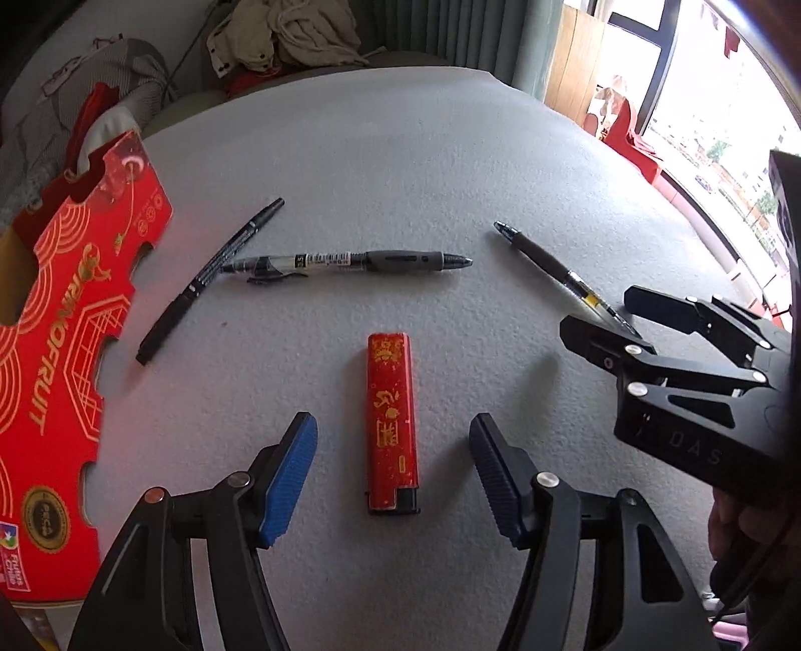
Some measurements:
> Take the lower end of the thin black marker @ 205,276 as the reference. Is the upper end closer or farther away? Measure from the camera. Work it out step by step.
Ends: upper 283,199; lower 139,362
Axis, lower to upper (right, down, forward): x=0.43, y=-0.76, z=0.49
Result: farther away
